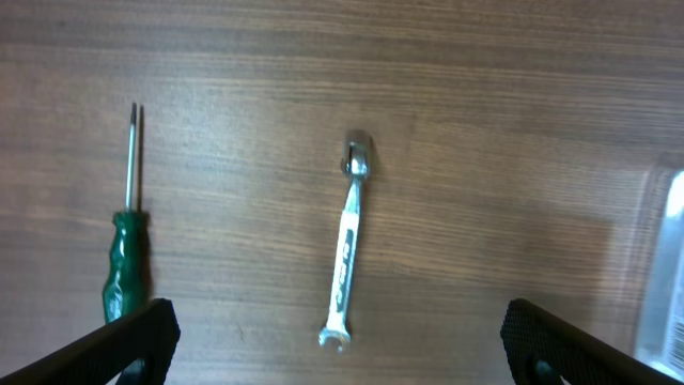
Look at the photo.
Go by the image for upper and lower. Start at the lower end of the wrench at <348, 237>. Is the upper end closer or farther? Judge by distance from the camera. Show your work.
Ends: upper <362, 131>; lower <333, 351>
Axis, lower to upper (right, down, forward): (0.12, -0.94, -0.31)
Result: closer
